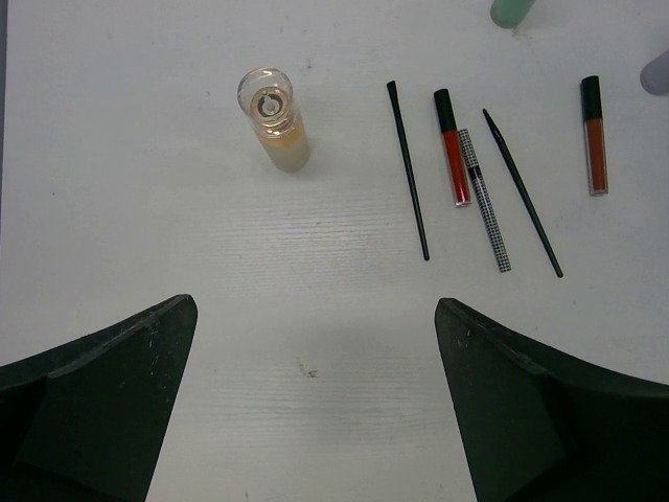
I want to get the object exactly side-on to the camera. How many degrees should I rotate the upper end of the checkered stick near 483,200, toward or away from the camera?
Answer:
Turn it 5 deg toward the camera.
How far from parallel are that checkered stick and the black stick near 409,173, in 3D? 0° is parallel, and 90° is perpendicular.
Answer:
5 deg.
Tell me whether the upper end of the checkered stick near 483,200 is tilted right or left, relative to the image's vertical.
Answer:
Left.
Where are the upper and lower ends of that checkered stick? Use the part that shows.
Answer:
461,129 and 505,271
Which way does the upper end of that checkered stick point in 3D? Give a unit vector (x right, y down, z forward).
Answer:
(-0.27, -0.96, 0.08)
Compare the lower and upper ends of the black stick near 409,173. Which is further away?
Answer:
Upper.
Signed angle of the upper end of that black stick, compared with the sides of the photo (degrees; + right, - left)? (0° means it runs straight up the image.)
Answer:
-12
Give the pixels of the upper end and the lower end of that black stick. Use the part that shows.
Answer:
390,81 and 427,261
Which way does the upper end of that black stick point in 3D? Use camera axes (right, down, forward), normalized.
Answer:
(-0.18, -0.98, 0.09)
